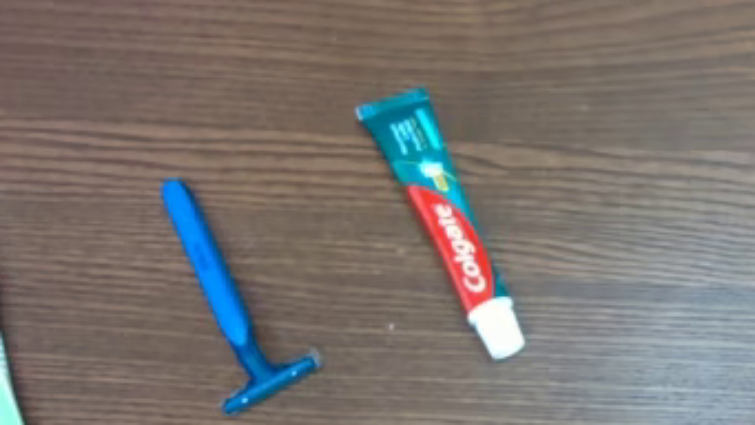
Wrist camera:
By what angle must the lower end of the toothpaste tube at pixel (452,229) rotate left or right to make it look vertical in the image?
turn it 25° left

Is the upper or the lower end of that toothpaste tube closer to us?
lower

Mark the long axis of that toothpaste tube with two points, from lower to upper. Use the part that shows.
(510,354) and (391,95)

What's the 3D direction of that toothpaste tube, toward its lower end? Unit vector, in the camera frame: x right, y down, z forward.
(0.32, 0.82, -0.48)

